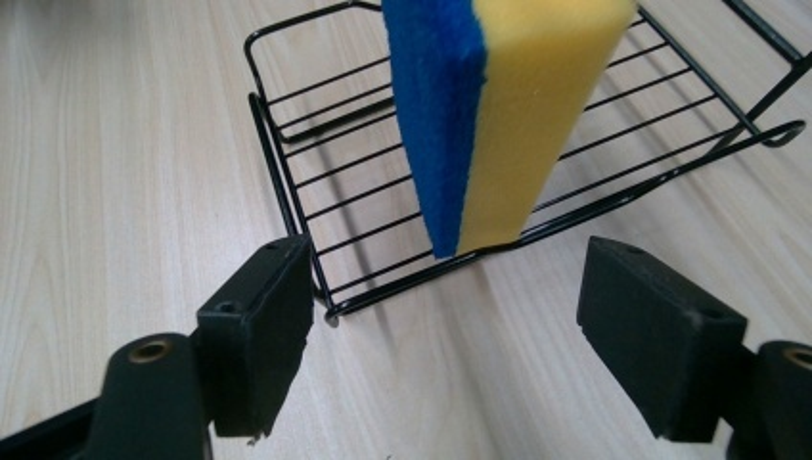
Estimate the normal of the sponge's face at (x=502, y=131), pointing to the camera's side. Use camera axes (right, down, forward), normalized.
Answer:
(0.17, 0.88, -0.43)
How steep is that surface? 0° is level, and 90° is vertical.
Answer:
89°
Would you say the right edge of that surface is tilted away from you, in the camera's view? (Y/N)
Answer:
Y
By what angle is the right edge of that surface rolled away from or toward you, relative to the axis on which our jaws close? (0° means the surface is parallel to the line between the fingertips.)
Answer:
away by 10°
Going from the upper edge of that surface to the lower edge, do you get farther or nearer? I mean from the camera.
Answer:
farther
